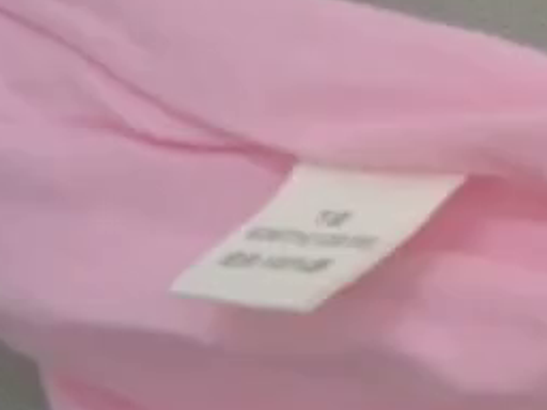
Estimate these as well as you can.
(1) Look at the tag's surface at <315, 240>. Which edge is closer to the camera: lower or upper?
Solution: The lower edge
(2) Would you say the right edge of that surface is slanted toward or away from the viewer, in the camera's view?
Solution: Toward the viewer
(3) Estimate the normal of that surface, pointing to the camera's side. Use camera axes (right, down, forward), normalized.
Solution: [-0.46, -0.57, -0.69]
